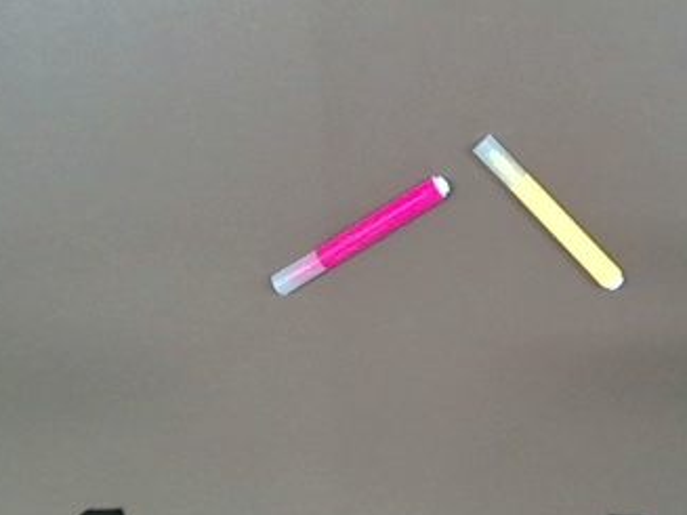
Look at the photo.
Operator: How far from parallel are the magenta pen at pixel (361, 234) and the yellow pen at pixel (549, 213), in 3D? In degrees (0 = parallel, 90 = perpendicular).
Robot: 78°
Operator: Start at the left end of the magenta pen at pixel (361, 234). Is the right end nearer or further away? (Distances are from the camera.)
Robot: Nearer
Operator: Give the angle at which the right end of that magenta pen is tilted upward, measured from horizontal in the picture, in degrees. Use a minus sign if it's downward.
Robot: 31
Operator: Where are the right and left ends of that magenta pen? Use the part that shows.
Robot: (447, 182) and (274, 287)
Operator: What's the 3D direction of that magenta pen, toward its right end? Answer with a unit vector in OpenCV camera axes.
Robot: [0.83, -0.50, -0.24]
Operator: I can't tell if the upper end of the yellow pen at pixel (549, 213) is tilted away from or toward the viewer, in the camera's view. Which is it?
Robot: Toward
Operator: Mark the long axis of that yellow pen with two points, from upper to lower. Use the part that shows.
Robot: (480, 141) and (619, 286)
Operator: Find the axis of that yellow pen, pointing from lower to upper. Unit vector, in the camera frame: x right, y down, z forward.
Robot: [-0.71, -0.70, -0.09]
